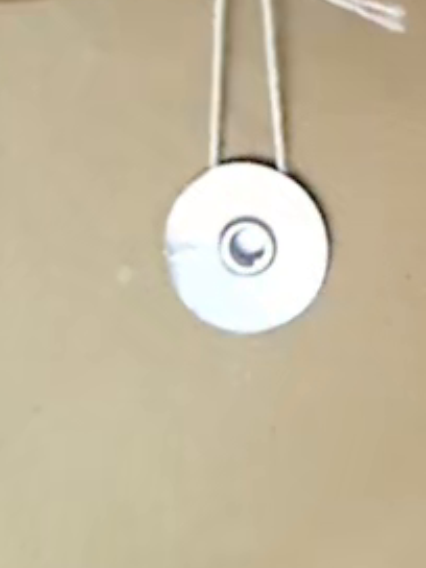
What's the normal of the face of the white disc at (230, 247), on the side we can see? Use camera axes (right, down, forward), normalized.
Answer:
[-0.19, 0.42, -0.89]
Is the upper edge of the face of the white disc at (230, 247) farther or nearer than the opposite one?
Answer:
nearer
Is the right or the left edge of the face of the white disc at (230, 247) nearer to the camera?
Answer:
right
